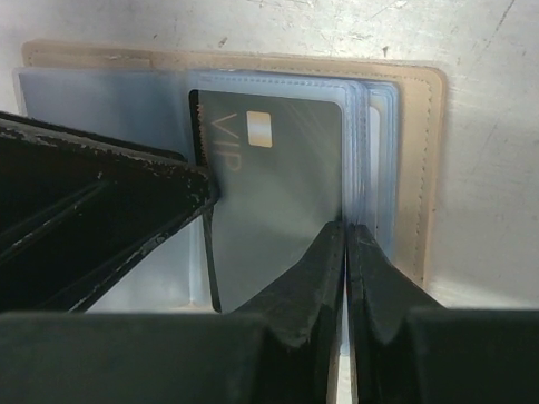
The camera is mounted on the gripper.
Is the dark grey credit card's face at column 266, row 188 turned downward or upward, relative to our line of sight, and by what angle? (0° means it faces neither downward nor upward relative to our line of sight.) 21° down.
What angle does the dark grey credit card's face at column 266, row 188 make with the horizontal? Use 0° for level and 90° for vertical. 3°.
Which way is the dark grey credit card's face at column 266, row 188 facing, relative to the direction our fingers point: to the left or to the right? Left.
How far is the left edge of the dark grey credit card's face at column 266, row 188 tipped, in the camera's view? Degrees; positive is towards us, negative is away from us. -28
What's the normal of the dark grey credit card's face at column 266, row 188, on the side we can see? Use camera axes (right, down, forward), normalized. (-0.44, 0.34, -0.83)
